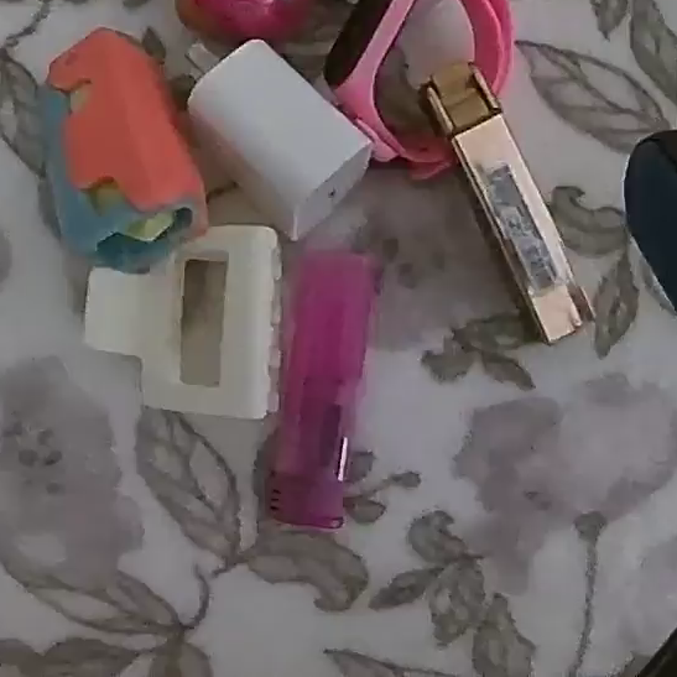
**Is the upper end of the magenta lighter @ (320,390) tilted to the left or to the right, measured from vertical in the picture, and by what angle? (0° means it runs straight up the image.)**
Right by 9°

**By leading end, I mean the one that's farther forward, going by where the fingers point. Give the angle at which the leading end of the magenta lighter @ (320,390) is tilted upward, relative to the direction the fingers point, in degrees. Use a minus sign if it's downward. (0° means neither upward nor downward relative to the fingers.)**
44

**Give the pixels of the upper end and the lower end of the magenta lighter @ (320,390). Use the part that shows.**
(341,248) and (296,528)

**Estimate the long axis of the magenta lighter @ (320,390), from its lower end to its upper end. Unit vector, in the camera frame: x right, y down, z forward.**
(0.14, -0.99, 0.00)

